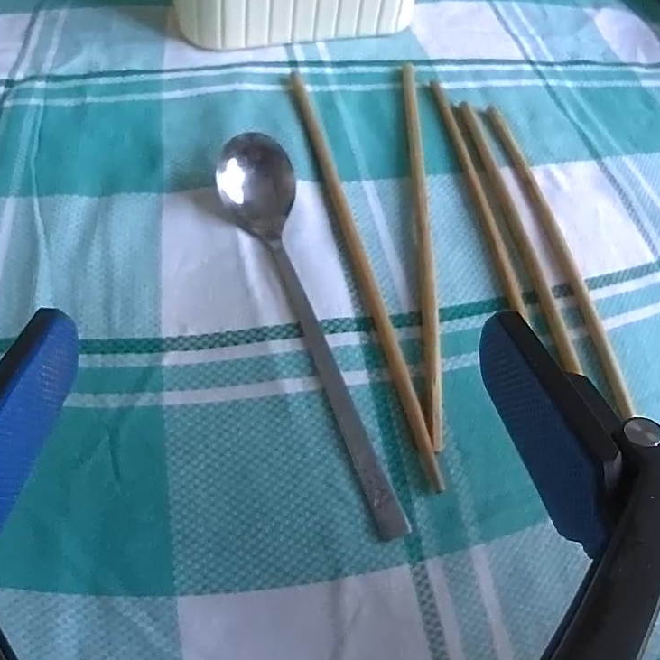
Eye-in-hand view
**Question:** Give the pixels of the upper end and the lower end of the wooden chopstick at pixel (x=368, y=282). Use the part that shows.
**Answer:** (x=292, y=72) and (x=438, y=492)

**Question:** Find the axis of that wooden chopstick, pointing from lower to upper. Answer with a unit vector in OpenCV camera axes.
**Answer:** (-0.25, -0.87, 0.43)

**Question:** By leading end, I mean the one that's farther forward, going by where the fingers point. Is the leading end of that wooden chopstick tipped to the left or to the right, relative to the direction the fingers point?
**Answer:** To the left

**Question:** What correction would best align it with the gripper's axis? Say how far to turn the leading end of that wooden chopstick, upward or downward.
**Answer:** Turn it downward by 30 degrees

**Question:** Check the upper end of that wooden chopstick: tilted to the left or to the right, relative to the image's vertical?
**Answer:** To the left

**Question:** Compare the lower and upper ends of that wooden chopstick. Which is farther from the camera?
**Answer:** The upper end

